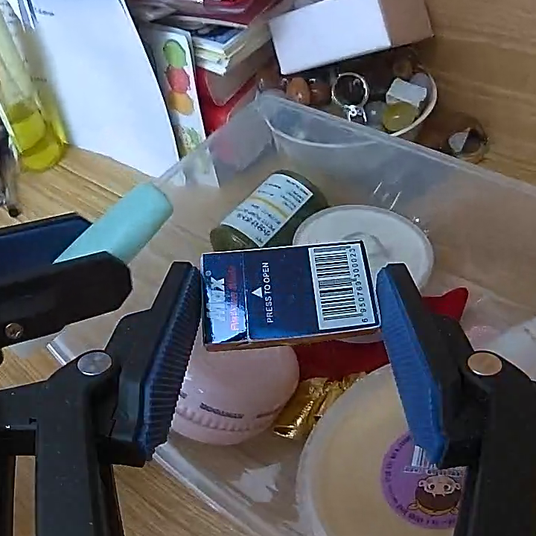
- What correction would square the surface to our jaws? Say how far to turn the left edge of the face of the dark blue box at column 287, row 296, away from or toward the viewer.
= turn it away from the viewer by 2 degrees
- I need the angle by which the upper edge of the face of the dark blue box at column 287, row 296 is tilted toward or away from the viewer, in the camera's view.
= away by 19 degrees
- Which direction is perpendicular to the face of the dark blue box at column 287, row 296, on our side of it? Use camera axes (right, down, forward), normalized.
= (0.00, -0.38, -0.92)
